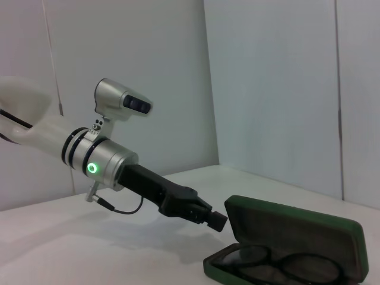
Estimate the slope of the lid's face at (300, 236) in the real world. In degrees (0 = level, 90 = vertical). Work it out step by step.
Normal (right, down, forward): (-0.63, 0.45, -0.63)
Up: (-0.07, -0.98, -0.17)
Result: 73°.
